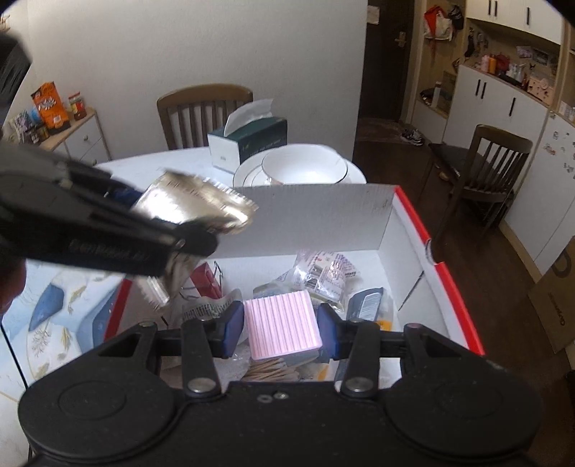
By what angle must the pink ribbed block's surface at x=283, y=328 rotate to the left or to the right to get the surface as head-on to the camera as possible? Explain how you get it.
Normal (right, down, forward): (-0.01, -0.58, -0.82)
Result: turn it to the right by 1 deg
